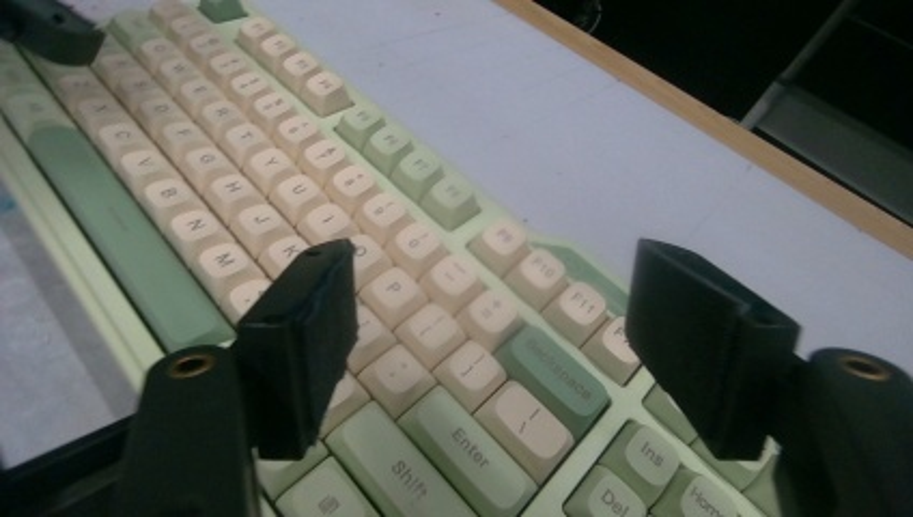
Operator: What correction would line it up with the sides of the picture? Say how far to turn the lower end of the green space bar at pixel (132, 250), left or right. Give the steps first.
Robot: Ends: lower (207, 355); upper (43, 126)
Result: turn it left by 36 deg
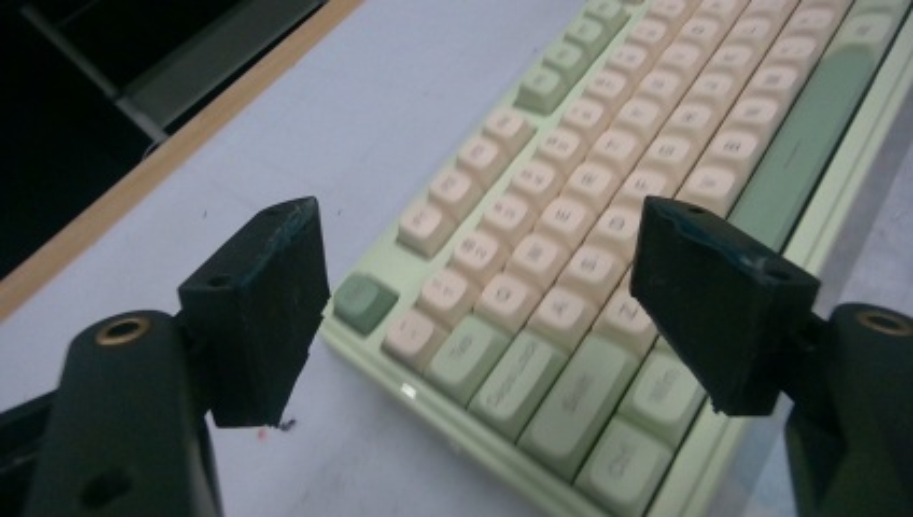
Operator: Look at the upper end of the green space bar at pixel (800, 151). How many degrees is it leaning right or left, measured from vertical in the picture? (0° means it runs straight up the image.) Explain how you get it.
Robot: Ends: upper (863, 47); lower (749, 239)
Result: right by 31 deg
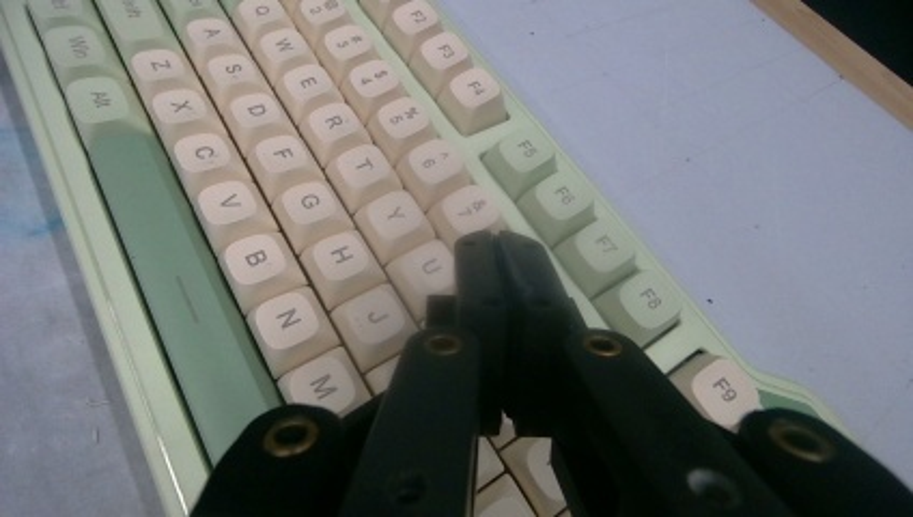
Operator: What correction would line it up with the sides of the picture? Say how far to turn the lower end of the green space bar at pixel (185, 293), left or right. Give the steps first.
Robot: Ends: lower (251, 441); upper (114, 130)
Result: turn it left by 24 deg
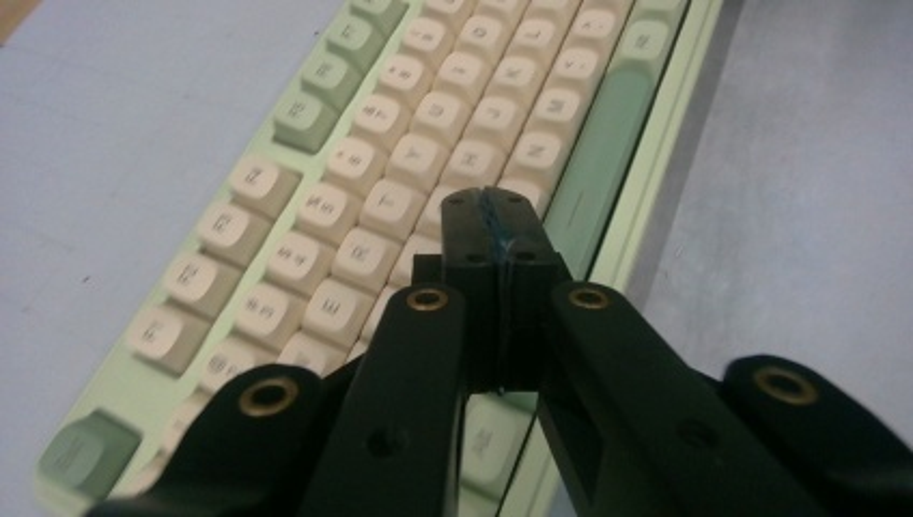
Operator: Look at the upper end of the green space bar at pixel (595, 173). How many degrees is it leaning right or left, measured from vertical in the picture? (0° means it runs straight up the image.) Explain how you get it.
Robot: Ends: upper (638, 63); lower (557, 271)
Result: right by 21 deg
